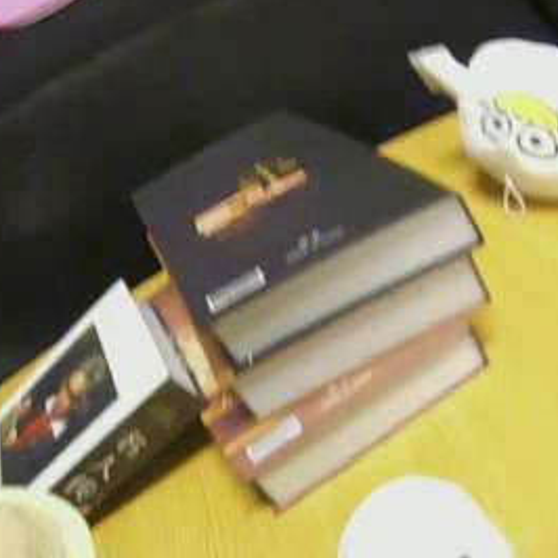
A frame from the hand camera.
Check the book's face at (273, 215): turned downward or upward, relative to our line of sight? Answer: up
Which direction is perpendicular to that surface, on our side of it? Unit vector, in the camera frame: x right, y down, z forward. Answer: (-0.48, -0.73, -0.48)
